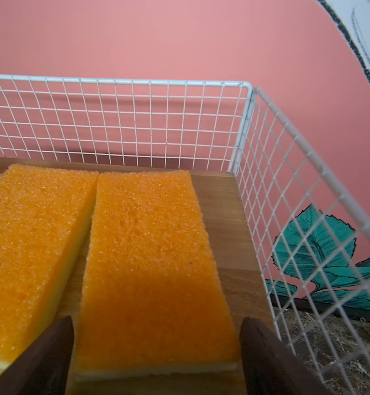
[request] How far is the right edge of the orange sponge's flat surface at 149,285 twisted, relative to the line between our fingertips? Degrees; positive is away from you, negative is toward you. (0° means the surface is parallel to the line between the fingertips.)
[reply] 1
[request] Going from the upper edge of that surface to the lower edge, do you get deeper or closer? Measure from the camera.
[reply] closer
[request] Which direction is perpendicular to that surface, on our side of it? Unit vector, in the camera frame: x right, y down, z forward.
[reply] [0.12, -0.71, -0.69]
